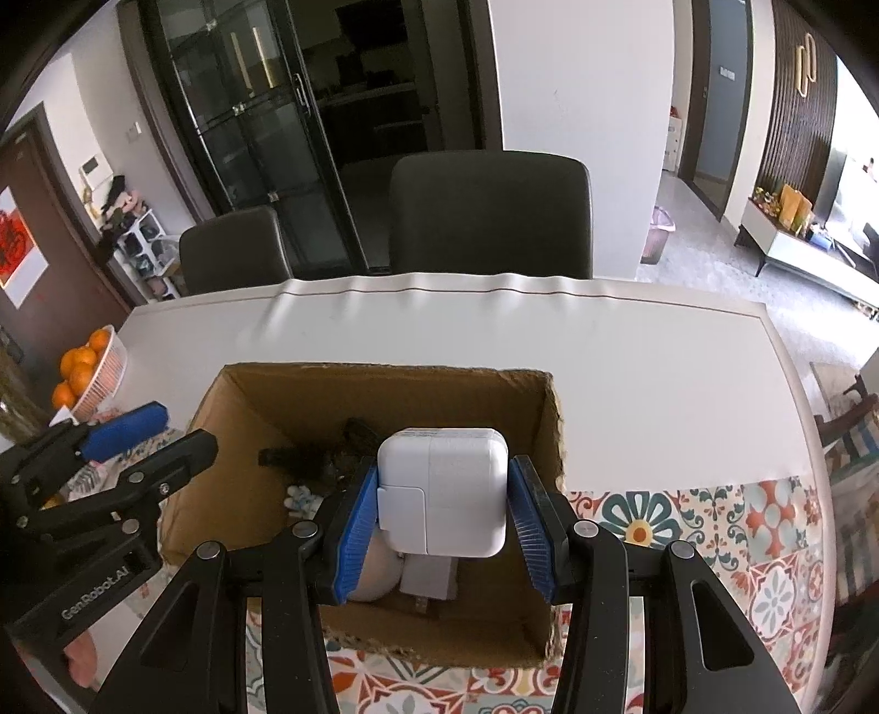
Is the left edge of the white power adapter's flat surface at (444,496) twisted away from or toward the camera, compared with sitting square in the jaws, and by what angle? Away by 7 degrees.
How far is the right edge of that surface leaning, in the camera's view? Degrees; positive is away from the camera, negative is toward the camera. -6
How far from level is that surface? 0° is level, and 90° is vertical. 23 degrees.
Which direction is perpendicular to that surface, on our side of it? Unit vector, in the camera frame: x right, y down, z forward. (-0.12, -0.27, -0.95)
